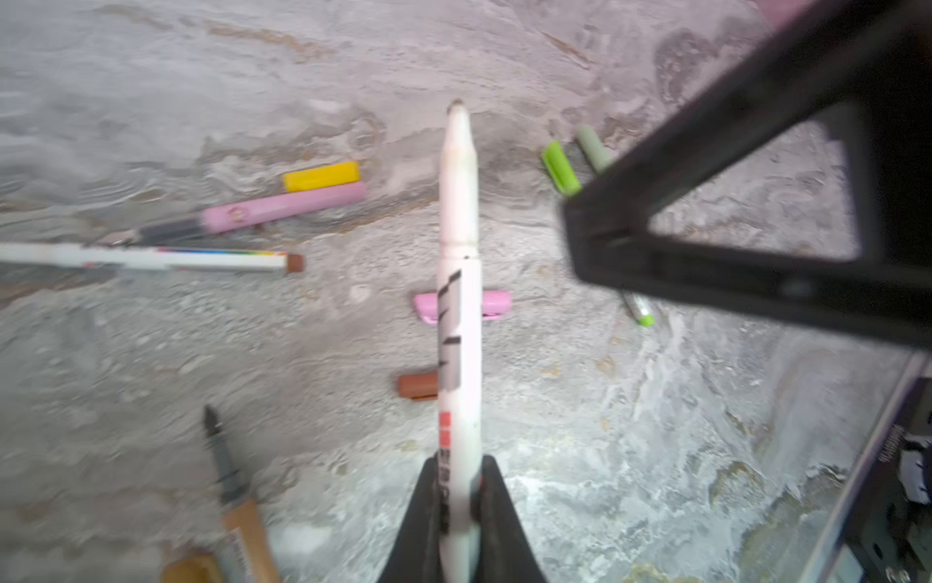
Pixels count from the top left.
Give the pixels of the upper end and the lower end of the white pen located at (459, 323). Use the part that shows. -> (458, 99) and (460, 582)
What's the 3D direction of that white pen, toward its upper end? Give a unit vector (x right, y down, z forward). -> (0.00, -1.00, -0.04)
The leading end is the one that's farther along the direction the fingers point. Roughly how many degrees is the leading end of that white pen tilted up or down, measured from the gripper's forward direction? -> up by 65 degrees
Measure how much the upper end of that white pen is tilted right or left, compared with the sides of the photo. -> 0 degrees
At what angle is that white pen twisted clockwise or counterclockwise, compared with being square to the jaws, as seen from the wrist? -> 0 degrees
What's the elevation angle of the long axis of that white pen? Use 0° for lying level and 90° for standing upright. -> 15 degrees
